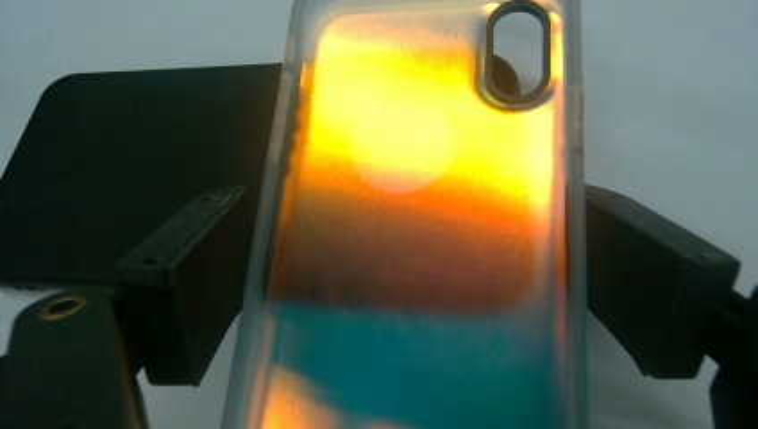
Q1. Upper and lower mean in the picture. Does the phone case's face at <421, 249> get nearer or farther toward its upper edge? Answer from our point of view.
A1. Farther.

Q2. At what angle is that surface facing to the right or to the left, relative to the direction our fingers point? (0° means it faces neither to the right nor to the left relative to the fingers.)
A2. Left by 9 degrees.

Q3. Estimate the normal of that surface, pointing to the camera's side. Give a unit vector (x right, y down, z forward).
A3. [-0.12, -0.23, -0.96]

